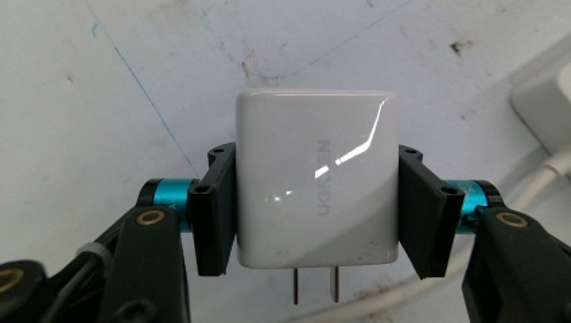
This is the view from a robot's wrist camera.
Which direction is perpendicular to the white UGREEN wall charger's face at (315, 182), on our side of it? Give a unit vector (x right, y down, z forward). x=0.08, y=0.02, z=-1.00
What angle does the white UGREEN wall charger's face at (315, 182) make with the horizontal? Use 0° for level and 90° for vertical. 10 degrees
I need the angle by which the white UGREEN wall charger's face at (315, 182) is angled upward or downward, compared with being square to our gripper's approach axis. 16 degrees up
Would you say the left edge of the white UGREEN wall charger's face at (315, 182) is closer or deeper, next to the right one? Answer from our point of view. closer
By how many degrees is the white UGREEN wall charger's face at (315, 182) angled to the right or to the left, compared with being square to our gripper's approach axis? 5 degrees right
